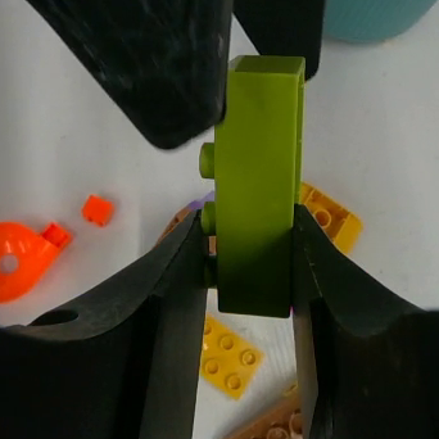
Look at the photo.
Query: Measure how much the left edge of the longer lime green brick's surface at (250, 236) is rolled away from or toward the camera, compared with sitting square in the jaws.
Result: Away from the camera by 7 degrees.
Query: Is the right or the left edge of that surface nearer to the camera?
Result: The right edge.
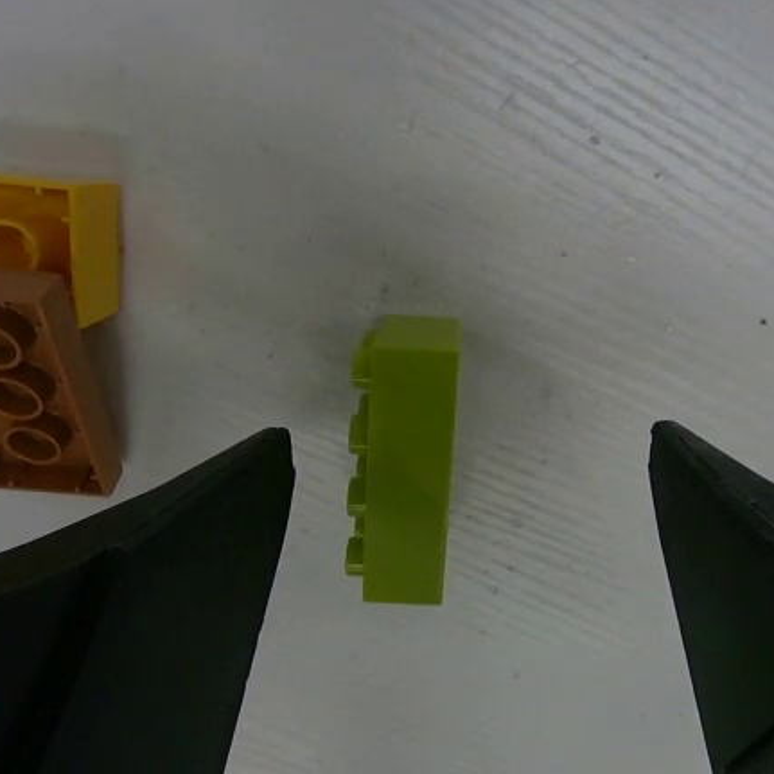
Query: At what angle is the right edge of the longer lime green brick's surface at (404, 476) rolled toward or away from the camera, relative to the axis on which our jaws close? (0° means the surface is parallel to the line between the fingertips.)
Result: Away from the camera by 3 degrees.
